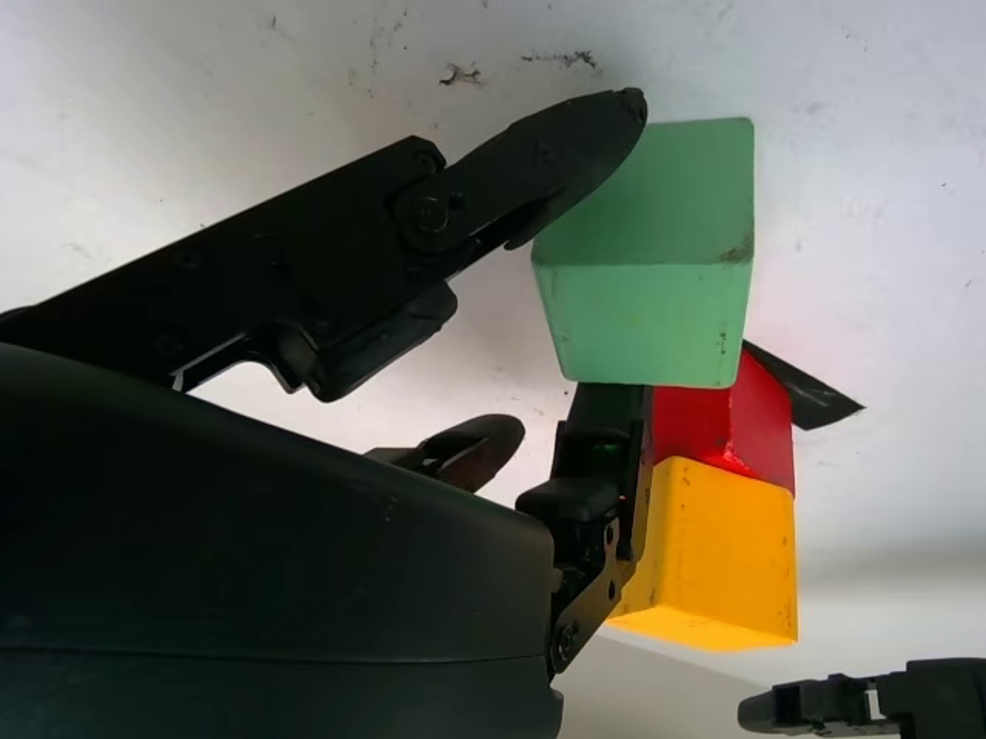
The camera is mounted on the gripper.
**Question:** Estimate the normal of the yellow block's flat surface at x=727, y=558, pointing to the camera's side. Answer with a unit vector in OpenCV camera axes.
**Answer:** [0.22, -0.44, -0.87]

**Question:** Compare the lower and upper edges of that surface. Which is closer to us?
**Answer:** Lower.

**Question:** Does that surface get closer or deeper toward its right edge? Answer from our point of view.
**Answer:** Deeper.

